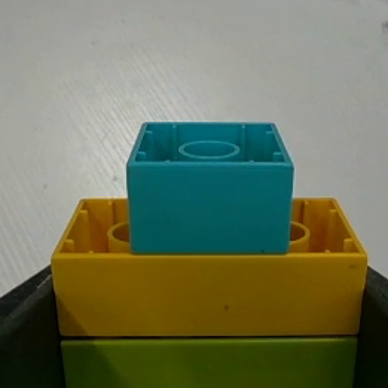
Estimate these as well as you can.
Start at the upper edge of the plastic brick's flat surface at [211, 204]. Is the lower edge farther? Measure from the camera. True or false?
true
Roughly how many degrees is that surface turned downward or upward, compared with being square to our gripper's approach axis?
up by 27°
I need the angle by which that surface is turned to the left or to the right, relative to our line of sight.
right by 2°
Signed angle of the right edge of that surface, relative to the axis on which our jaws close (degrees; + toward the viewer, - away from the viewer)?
-2
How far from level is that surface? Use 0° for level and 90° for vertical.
45°
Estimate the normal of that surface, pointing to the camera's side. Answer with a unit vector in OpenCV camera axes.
x=0.00, y=0.38, z=-0.92
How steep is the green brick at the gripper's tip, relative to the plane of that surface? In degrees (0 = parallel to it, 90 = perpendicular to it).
0°
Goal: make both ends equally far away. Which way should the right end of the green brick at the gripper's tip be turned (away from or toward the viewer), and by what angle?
turn it toward the viewer by 1°
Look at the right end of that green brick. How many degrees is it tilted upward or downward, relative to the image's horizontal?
up by 1°
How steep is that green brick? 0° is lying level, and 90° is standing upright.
10°
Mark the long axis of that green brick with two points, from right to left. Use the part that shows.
[358, 373] and [60, 377]
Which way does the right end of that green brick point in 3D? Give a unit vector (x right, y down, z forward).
x=1.00, y=-0.01, z=-0.01
